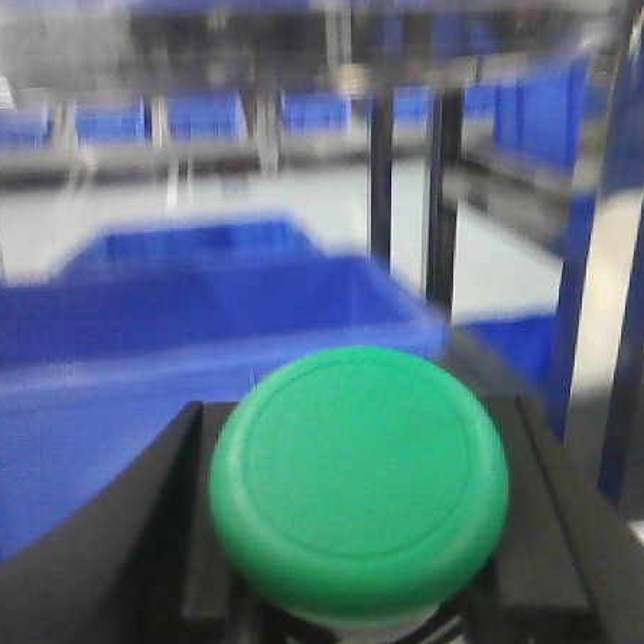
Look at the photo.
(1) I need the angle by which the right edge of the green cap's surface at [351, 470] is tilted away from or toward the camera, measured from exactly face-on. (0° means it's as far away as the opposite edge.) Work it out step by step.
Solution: Normal (right, down, forward): (-0.04, -0.73, -0.69)
Result: Toward the camera by 1 degree
